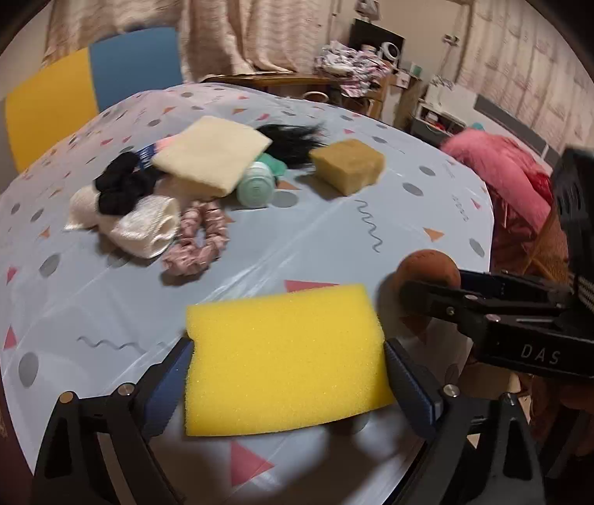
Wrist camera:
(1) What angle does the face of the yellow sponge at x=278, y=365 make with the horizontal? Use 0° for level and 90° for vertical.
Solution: 7°
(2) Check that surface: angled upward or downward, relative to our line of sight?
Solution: up
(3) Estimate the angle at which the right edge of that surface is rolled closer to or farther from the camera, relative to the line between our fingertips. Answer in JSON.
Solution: {"direction": "none", "degrees": 0}
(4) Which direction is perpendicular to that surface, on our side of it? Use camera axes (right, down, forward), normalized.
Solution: x=0.04, y=-0.62, z=-0.79
